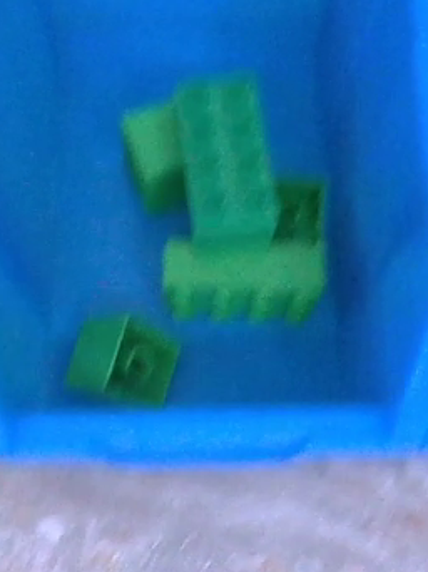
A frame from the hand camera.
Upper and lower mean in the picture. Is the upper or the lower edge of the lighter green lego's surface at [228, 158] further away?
the upper edge
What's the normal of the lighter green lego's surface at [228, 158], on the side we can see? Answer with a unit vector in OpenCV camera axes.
[-0.01, -0.39, -0.92]
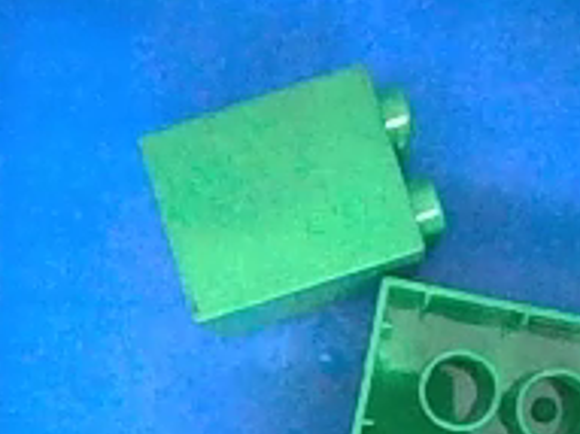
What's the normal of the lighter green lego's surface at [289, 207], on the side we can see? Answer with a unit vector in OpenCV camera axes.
[-0.07, -0.18, -0.98]
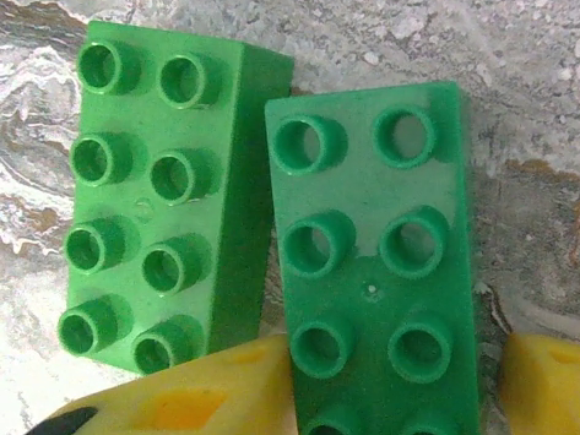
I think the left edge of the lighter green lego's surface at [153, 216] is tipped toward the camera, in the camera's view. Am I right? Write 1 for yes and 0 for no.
0
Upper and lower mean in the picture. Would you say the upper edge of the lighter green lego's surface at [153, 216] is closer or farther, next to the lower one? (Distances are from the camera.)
closer
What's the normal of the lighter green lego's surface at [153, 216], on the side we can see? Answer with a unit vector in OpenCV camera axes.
[-0.42, 0.18, -0.89]
